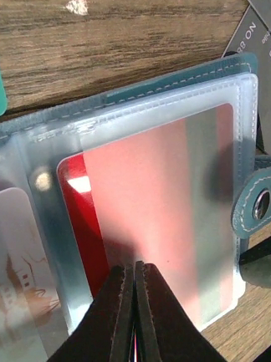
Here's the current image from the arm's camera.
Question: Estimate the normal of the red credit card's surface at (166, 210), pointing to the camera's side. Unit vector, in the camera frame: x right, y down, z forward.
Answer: (0.49, 0.36, -0.79)

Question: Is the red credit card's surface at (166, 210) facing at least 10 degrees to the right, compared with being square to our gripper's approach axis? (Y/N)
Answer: Y

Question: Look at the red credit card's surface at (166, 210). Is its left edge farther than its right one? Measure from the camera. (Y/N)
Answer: N

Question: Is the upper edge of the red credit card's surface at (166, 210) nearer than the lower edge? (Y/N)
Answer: Y

